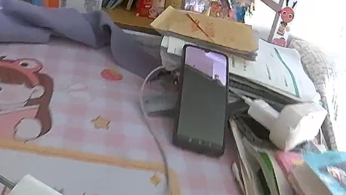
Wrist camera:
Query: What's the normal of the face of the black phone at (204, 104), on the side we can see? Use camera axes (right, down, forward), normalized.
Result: x=0.23, y=-0.44, z=-0.87
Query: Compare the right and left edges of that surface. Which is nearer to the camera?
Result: the left edge
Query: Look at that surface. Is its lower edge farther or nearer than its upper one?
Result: nearer
